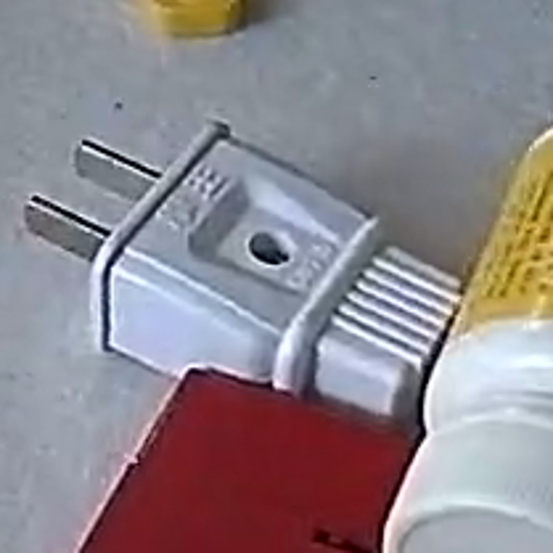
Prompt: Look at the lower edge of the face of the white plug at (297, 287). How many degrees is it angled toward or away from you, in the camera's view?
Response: 39 degrees toward me

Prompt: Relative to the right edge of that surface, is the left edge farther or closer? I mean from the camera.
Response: Closer

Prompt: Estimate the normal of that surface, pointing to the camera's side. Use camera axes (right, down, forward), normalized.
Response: (0.13, -0.62, -0.77)

